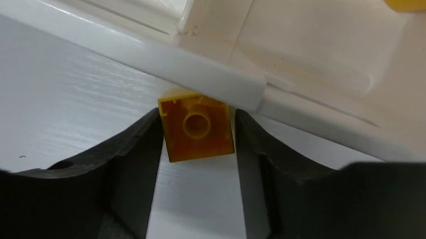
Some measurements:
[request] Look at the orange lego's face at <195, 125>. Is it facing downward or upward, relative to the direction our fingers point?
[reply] Up
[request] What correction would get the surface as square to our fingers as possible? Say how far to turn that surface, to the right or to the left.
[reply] Turn it 1 degree left
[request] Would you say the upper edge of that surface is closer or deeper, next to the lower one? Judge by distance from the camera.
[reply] Closer
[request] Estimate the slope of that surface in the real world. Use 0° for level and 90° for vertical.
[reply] 3 degrees
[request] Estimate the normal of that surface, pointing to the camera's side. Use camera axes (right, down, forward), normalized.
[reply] [0.01, 0.26, -0.97]
